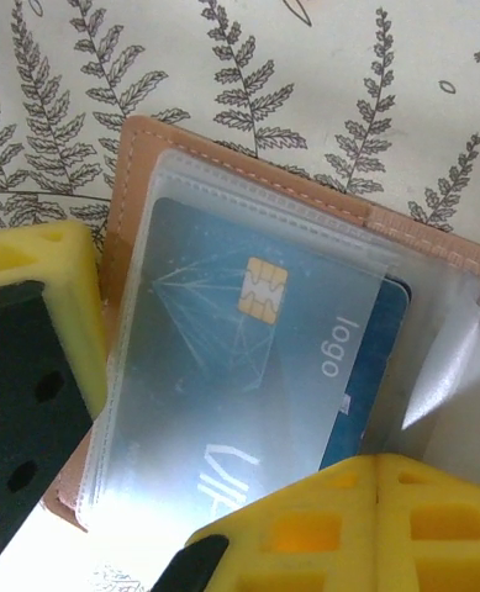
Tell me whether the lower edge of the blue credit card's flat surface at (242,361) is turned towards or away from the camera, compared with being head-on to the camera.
Away from the camera.

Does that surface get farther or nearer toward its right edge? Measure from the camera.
Nearer.

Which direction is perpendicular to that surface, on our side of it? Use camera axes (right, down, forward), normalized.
[-0.54, 0.15, -0.83]

